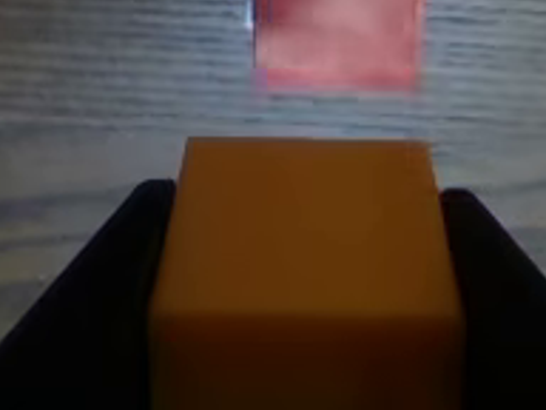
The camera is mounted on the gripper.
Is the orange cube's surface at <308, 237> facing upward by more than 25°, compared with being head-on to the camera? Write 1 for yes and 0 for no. 1
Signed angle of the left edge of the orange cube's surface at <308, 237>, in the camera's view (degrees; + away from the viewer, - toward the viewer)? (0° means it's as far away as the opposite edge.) -1
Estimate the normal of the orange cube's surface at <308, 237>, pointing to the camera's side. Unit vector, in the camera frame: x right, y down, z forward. (-0.01, -0.75, -0.66)
